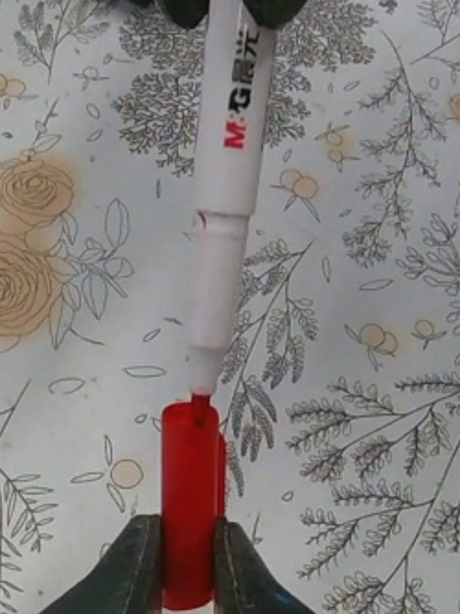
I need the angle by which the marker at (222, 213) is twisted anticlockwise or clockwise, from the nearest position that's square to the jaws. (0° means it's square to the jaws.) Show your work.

Ends: upper (243, 1); lower (204, 397)
Axis, lower to upper (right, down, forward): (0.10, -0.96, -0.25)
Fingers: (-0.03, -0.63, 0.77)
Result: clockwise by 5 degrees

